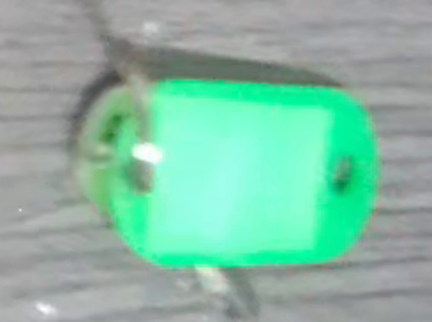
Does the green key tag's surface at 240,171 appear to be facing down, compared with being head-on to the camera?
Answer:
Yes.
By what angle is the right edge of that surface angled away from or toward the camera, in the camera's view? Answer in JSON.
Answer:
{"direction": "away", "degrees": 51}
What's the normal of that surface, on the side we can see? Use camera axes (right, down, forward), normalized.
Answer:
x=0.75, y=0.19, z=-0.63
